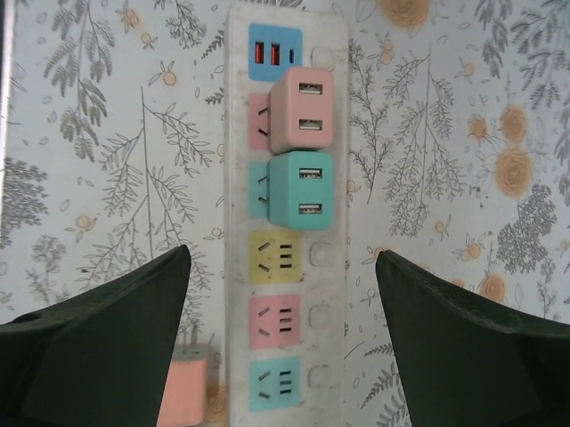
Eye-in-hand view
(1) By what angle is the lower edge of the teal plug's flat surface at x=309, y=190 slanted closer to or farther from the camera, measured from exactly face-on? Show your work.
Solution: Normal (right, down, forward): (0.25, 0.06, -0.97)
Result: 0°
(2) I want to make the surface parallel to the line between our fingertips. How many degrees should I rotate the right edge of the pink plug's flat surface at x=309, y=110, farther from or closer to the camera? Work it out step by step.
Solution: Normal (right, down, forward): (0.25, 0.06, -0.97)
Line between the fingertips: (1.00, 0.00, -0.01)
Result: turn it closer to the camera by 15°
